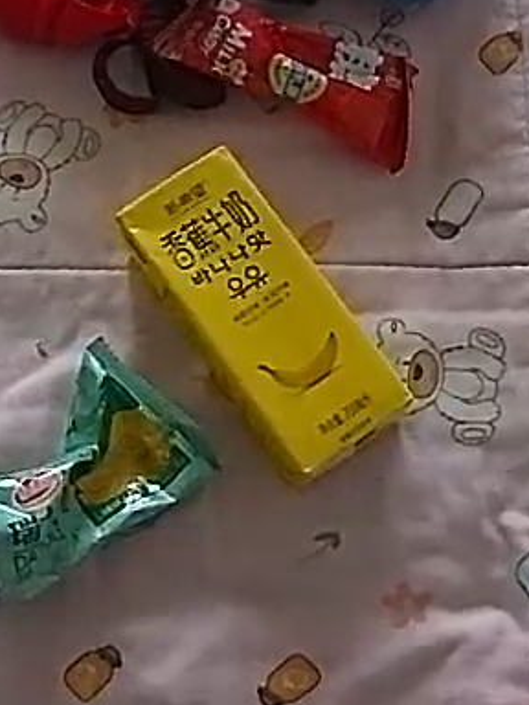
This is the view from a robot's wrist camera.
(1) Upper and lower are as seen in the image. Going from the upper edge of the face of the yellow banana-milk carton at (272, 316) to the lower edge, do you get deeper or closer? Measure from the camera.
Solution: closer
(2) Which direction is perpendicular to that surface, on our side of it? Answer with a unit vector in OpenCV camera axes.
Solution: x=0.00, y=-0.25, z=-0.97
